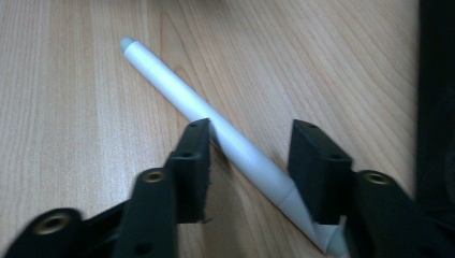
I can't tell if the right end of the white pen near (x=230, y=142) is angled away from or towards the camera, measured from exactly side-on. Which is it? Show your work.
Ends: right (x=344, y=253); left (x=123, y=38)
Axis, left to right (right, down, forward): [0.69, 0.66, -0.29]
Result: towards
